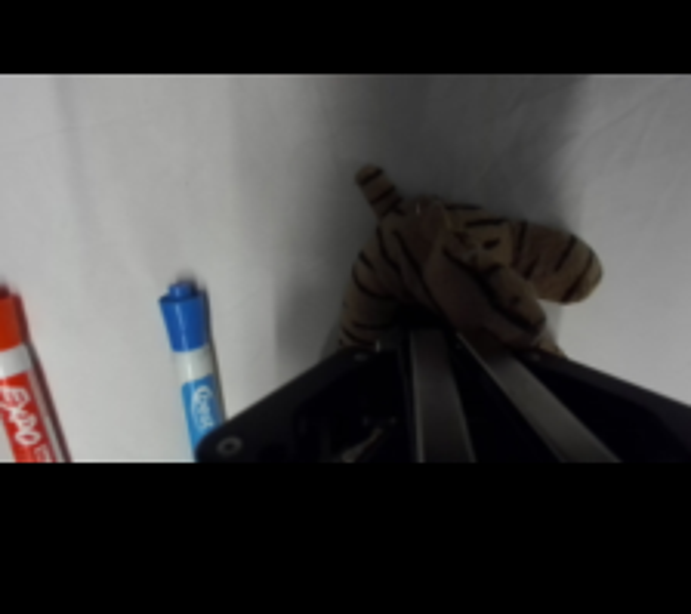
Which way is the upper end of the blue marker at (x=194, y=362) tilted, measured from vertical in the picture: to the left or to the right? Left
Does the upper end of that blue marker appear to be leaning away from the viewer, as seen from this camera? No
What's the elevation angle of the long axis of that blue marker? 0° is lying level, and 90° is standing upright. 2°
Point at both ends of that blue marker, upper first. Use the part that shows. (x=178, y=284) and (x=210, y=443)
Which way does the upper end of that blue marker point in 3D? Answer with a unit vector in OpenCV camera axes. x=-0.10, y=-0.95, z=-0.30
